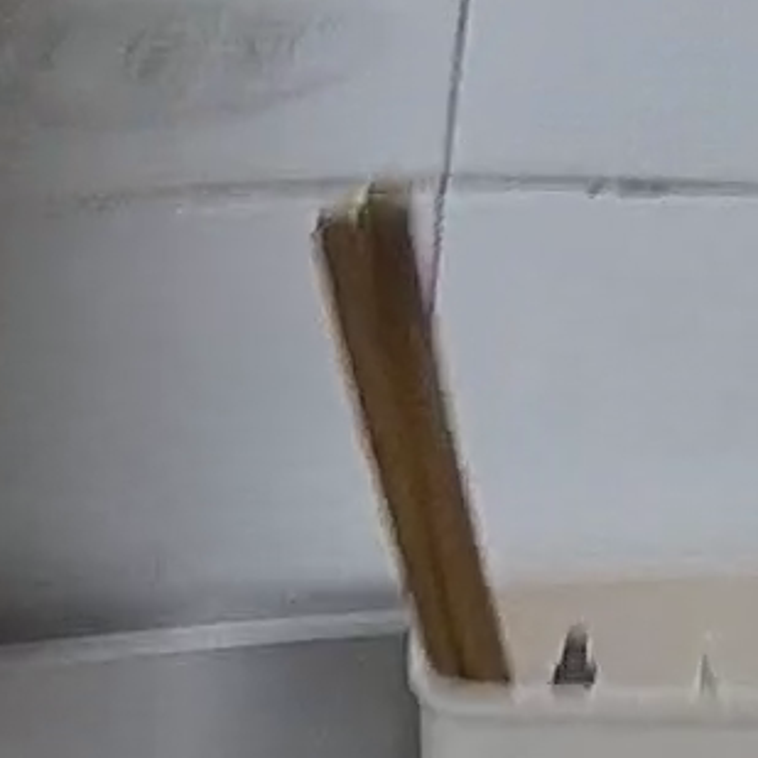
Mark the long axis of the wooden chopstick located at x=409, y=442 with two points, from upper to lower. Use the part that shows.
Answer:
x=353, y=193 and x=477, y=691
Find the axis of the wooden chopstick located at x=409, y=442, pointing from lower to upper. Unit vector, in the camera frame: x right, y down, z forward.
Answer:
x=-0.23, y=-0.81, z=-0.54
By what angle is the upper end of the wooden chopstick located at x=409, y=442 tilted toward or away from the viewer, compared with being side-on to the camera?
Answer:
37° toward the viewer.
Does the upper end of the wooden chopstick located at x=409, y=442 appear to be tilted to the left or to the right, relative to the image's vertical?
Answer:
To the left.
